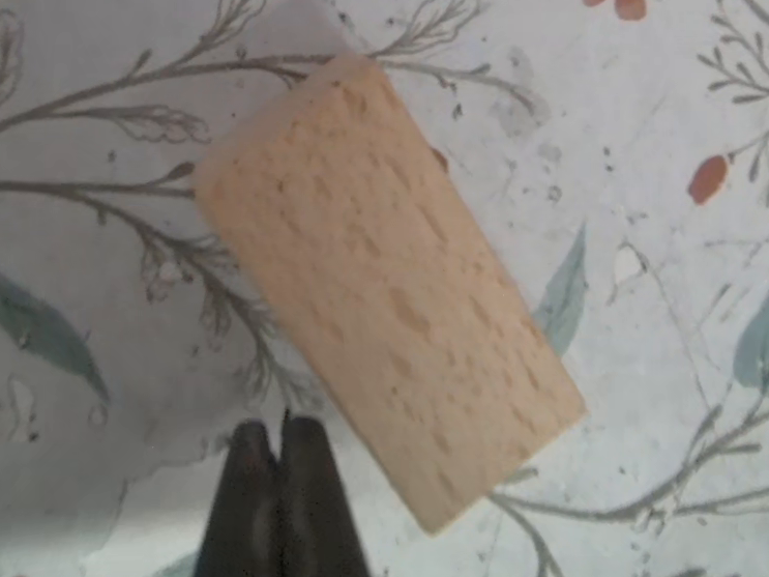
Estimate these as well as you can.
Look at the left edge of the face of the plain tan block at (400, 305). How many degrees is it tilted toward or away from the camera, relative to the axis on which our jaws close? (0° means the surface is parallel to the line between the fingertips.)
8 degrees toward the camera
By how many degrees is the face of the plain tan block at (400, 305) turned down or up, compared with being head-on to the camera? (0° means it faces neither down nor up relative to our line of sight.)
25 degrees down
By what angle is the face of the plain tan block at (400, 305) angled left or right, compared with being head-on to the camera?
19 degrees right
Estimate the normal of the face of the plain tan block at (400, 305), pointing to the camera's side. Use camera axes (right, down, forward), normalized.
x=0.28, y=0.39, z=-0.88
